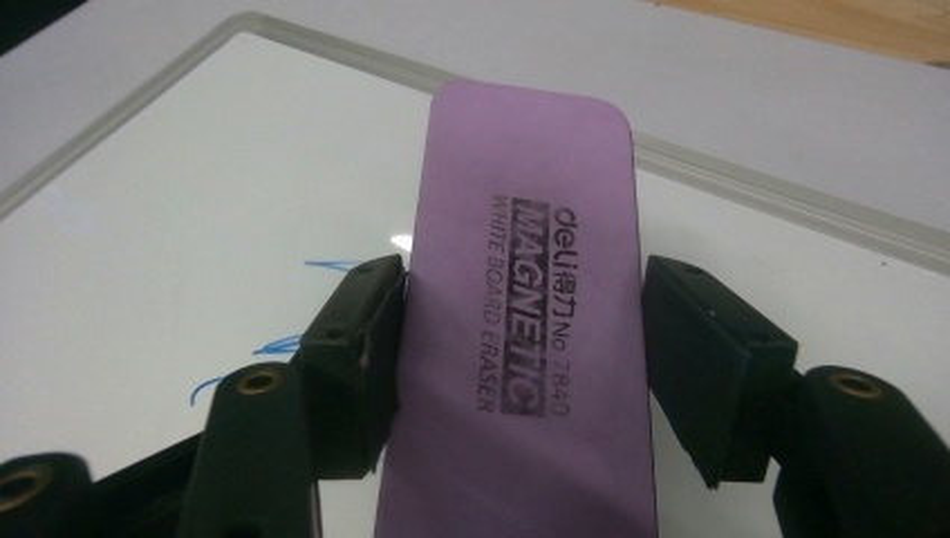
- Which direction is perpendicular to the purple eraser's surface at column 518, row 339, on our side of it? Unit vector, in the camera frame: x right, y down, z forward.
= (0.02, -0.35, -0.93)
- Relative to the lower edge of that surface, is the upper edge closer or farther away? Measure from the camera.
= farther away
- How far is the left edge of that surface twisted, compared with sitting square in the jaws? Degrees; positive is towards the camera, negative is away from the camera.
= 1
